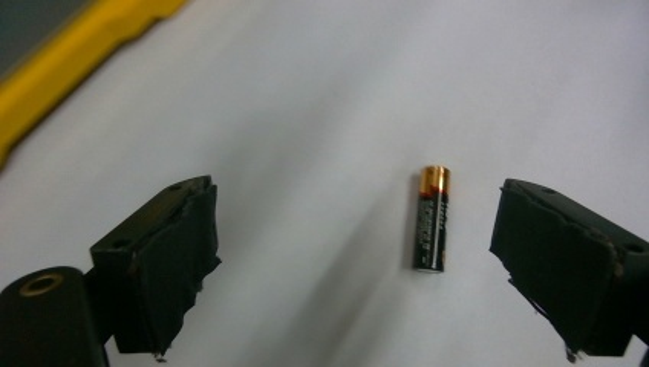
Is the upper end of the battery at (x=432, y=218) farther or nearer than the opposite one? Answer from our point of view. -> Farther.
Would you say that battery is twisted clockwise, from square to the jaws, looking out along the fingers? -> Yes.
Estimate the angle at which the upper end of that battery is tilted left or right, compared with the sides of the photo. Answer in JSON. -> {"direction": "right", "degrees": 5}
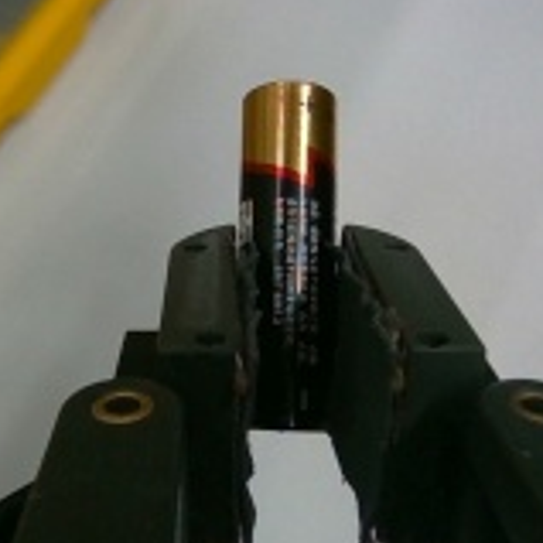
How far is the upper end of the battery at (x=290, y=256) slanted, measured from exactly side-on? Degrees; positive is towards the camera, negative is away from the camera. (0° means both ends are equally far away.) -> -3
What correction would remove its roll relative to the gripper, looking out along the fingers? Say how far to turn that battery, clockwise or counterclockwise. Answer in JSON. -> {"turn": "clockwise", "degrees": 1}
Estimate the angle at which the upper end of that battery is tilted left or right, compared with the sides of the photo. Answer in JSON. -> {"direction": "left", "degrees": 1}
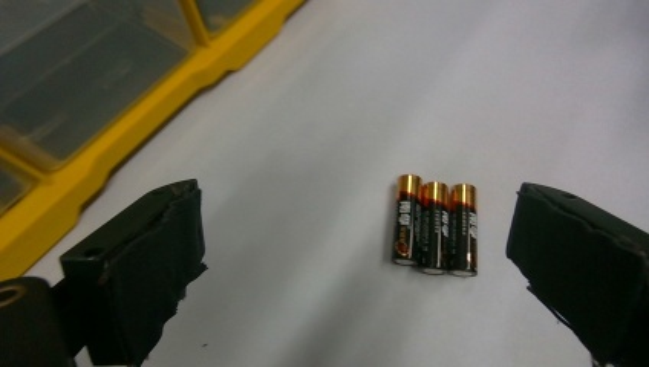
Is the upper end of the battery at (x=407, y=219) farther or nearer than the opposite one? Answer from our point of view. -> Farther.
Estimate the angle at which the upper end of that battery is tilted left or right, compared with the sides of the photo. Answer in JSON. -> {"direction": "right", "degrees": 2}
